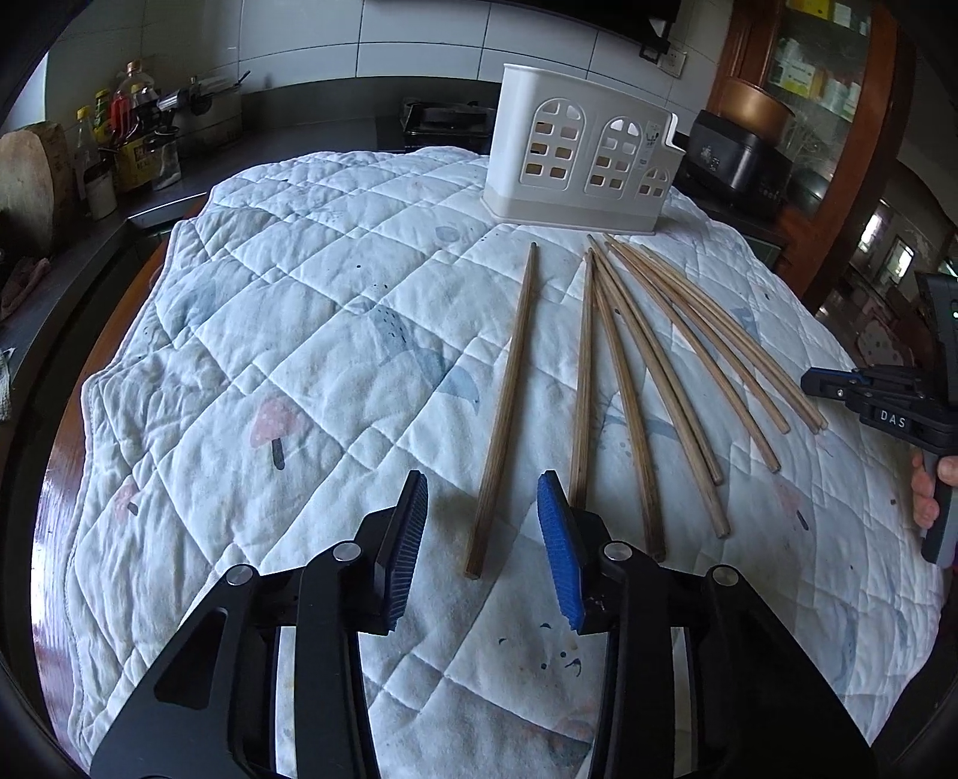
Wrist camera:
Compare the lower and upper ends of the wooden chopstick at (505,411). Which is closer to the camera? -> Lower.
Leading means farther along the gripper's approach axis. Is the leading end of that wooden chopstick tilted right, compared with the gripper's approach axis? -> Yes.
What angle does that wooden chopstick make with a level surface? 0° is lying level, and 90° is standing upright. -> 0 degrees.
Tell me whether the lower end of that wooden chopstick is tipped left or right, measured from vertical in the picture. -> Left.
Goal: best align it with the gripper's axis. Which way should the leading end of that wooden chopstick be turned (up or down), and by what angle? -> Turn it down by 34 degrees.
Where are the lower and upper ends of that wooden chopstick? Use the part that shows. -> (471,578) and (534,242)
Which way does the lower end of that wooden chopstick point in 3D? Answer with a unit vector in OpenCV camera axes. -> (-0.19, 0.74, -0.64)
